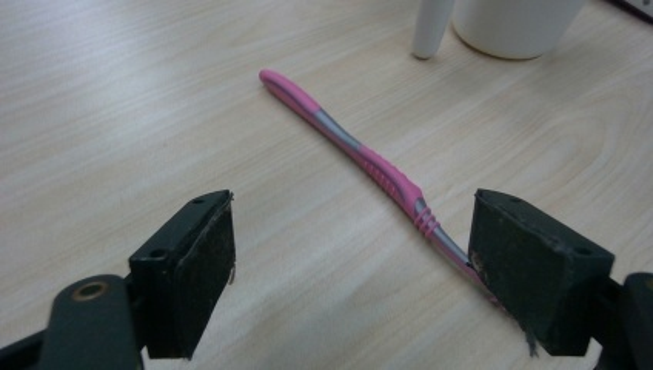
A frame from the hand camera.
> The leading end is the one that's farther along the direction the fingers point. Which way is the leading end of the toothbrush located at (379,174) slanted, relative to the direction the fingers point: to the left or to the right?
Left
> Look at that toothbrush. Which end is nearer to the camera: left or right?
Right
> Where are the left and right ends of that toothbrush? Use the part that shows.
(266,65) and (500,293)
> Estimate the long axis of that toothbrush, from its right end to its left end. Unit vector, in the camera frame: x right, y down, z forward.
x=-0.62, y=-0.67, z=0.41
